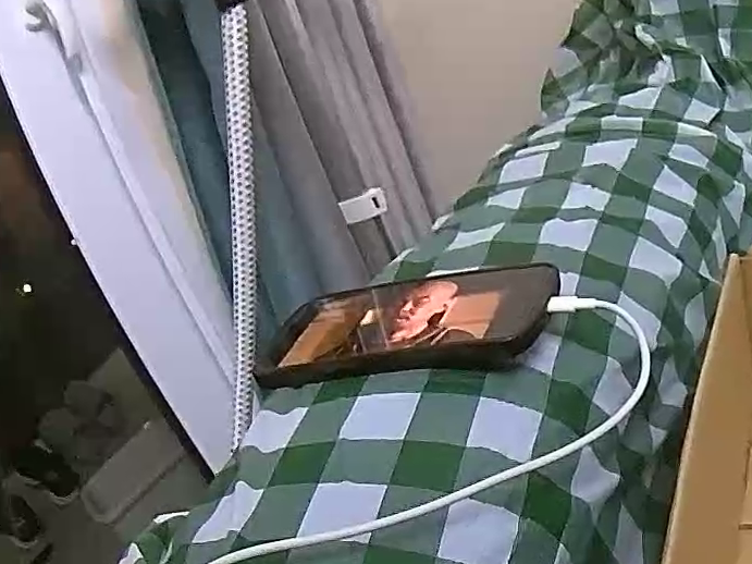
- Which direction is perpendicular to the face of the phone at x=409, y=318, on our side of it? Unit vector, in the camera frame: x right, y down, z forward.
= x=-0.33, y=-0.86, z=-0.39
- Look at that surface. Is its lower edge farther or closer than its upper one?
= closer
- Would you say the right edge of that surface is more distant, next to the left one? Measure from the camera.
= no
